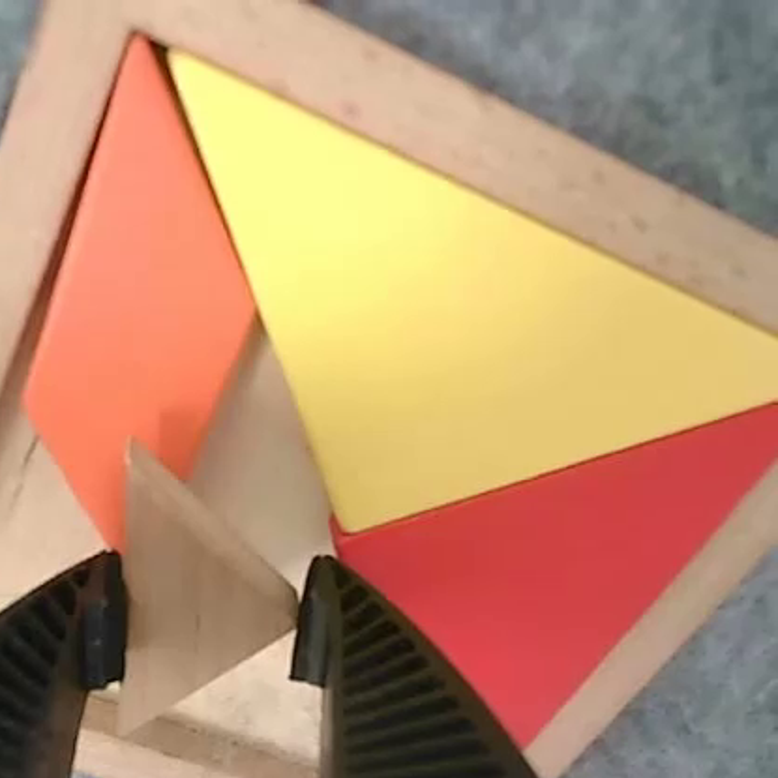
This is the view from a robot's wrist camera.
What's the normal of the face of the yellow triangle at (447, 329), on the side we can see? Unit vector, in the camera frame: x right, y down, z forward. (0.20, 0.38, -0.90)
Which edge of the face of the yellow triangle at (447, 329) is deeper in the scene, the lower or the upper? lower
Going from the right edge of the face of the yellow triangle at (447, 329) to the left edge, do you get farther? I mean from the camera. no
